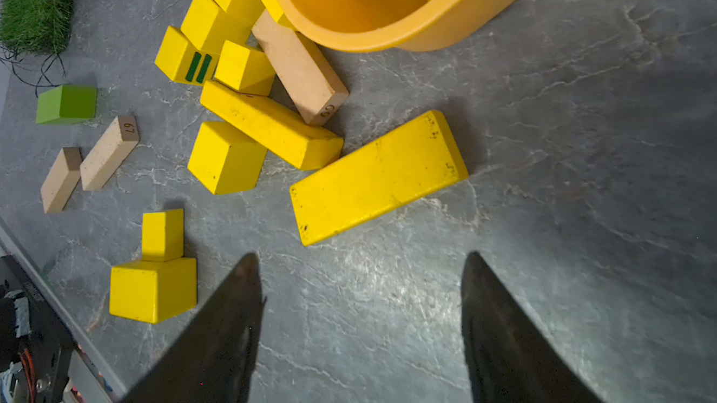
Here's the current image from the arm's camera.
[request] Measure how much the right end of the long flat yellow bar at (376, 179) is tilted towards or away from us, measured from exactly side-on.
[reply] towards by 31 degrees
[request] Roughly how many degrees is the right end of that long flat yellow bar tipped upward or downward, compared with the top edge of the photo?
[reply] up by 27 degrees
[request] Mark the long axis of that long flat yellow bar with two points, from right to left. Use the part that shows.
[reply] (455, 139) and (294, 220)
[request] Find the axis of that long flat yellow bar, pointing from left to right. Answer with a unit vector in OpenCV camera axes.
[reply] [0.77, -0.33, -0.54]
